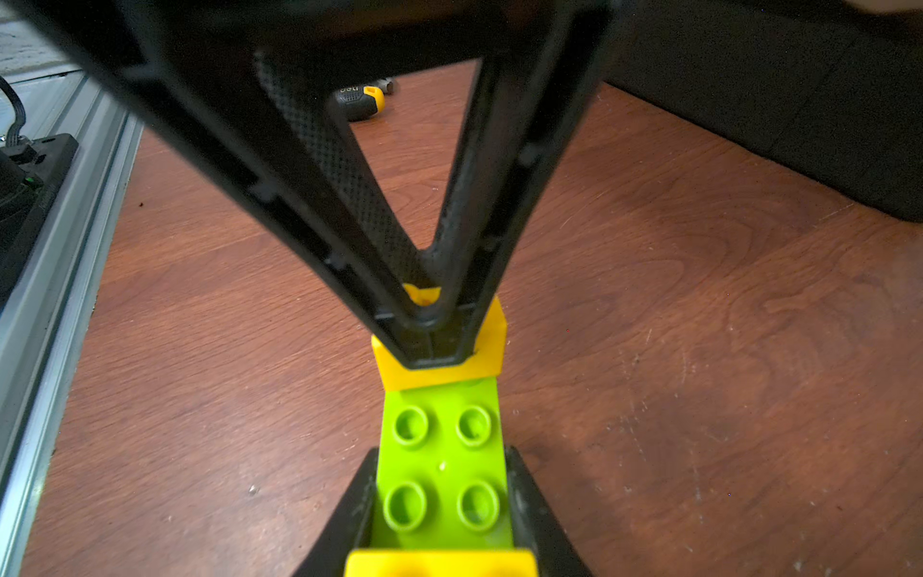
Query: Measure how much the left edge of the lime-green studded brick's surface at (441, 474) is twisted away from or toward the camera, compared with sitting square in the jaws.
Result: 0 degrees
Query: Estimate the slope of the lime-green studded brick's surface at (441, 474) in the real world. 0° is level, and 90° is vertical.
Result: 8 degrees
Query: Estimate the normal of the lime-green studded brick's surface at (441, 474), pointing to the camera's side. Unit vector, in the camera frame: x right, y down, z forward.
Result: (0.03, -0.54, -0.84)
